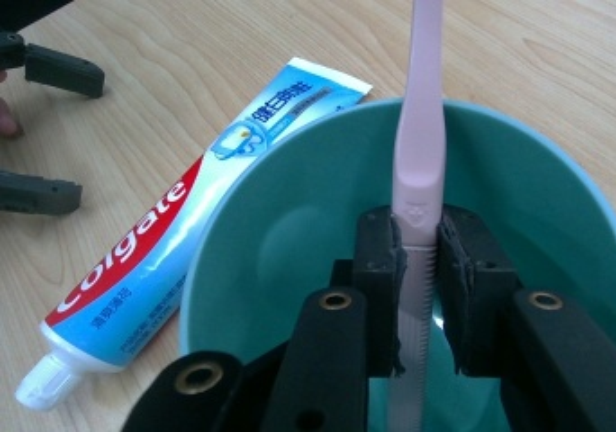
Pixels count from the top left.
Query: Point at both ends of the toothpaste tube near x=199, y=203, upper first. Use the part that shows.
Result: x=328, y=45 and x=30, y=408
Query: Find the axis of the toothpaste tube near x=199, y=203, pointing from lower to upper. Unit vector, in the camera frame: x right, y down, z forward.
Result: [0.51, -0.79, 0.34]
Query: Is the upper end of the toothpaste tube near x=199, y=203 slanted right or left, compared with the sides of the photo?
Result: right
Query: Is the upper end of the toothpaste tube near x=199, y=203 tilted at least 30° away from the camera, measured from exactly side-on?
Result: no
